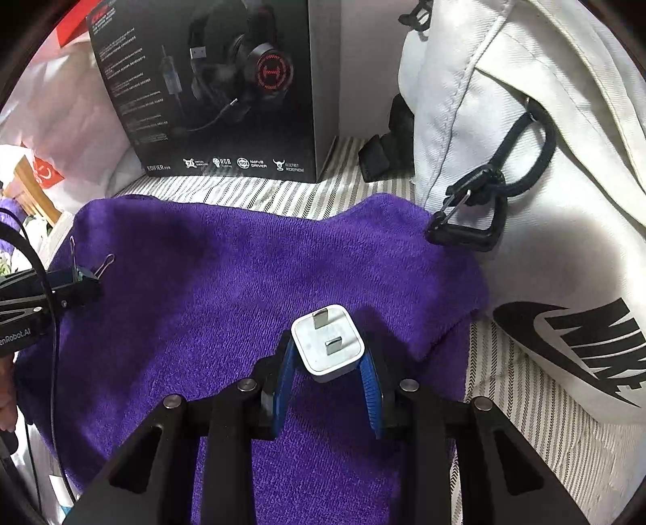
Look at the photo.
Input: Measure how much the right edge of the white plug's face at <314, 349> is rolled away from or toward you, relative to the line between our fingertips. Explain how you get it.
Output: Normal (right, down, forward): [-0.09, -0.48, -0.87]
Line between the fingertips: [1.00, 0.00, -0.02]
Result: 4 deg toward
